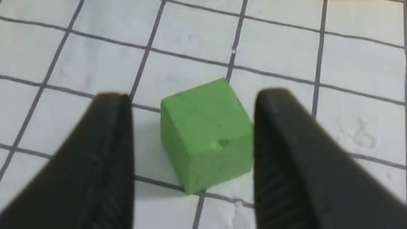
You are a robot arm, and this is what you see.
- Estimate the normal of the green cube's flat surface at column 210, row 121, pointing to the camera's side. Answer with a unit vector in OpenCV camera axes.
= (0.08, -0.54, -0.84)
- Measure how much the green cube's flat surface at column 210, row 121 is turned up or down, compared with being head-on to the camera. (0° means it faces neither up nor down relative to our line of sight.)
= 32 deg up
